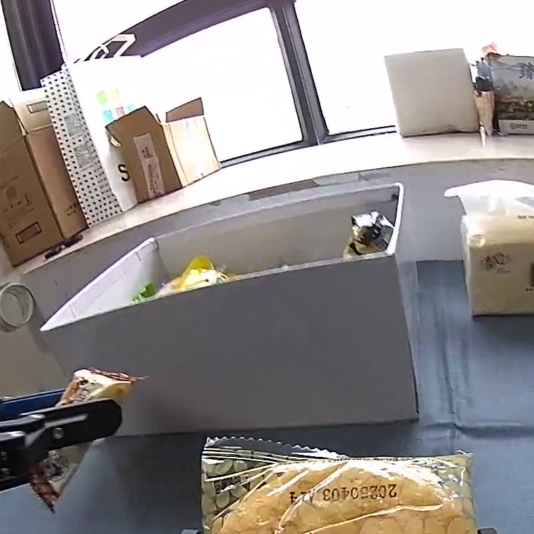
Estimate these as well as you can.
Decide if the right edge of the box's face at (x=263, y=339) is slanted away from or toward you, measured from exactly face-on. toward me
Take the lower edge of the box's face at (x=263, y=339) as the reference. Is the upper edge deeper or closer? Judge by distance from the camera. closer
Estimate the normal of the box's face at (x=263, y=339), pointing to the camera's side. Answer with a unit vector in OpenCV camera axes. (-0.27, 0.38, -0.88)
